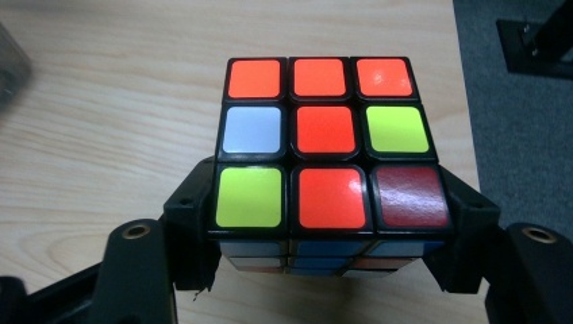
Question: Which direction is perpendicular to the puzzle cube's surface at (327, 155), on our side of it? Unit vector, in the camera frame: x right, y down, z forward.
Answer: (-0.03, -0.48, -0.88)

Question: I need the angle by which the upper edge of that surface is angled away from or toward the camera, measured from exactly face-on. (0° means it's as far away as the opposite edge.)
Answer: 30 degrees away

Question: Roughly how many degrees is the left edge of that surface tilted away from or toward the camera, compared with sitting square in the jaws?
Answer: 2 degrees away

